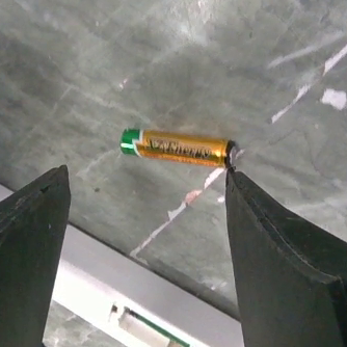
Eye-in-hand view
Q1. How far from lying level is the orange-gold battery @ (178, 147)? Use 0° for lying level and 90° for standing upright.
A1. 1°

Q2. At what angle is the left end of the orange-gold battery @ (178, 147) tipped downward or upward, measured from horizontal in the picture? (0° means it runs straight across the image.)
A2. 7° up

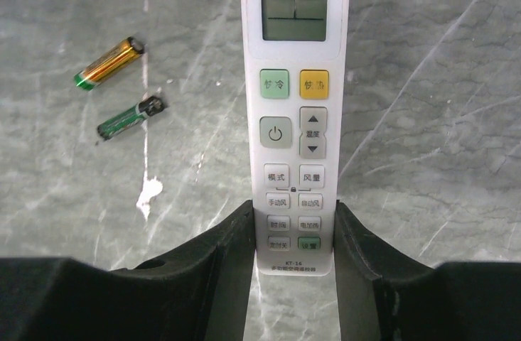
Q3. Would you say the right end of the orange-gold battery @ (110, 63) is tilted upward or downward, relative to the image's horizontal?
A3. Up

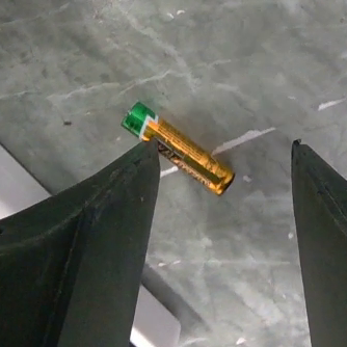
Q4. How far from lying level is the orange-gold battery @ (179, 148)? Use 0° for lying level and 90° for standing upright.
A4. 1°

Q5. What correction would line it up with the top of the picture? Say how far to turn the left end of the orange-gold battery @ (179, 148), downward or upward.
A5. Turn it 37° down

